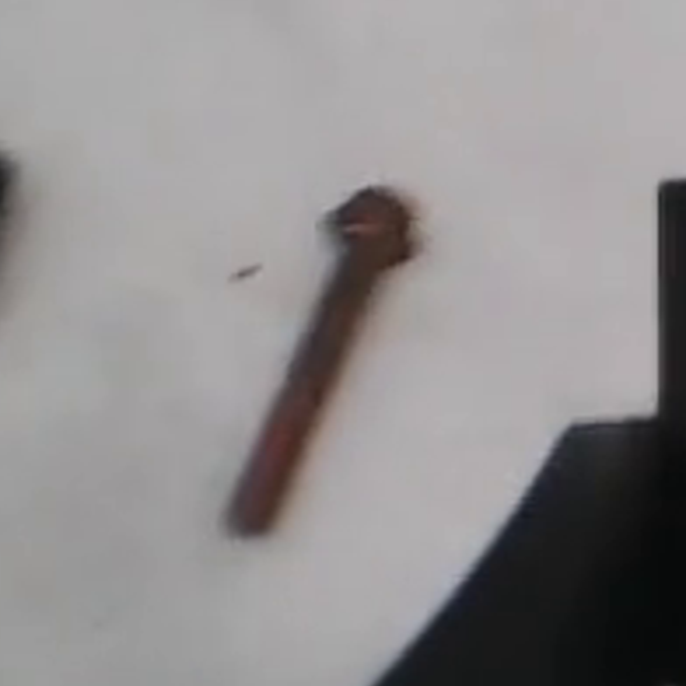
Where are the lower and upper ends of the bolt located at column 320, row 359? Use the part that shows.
column 241, row 535 and column 393, row 192
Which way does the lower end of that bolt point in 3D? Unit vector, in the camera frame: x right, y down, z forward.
[-0.34, 0.83, -0.45]
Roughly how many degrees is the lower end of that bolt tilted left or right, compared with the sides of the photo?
24 degrees left
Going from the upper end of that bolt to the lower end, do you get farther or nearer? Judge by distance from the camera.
nearer
